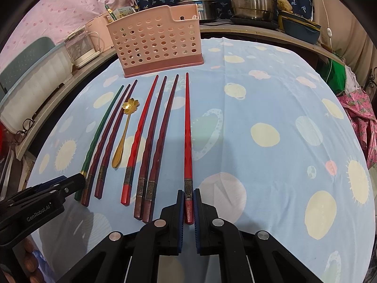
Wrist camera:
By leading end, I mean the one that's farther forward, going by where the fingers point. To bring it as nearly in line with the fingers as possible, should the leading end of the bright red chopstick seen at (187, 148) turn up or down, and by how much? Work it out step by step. Ends: upper (187, 72); lower (188, 225)
Axis, lower to upper (right, down, forward): [-0.01, -0.79, 0.62]
Fingers: [0.00, -0.14, 0.99]
Result: turn it 44 degrees down
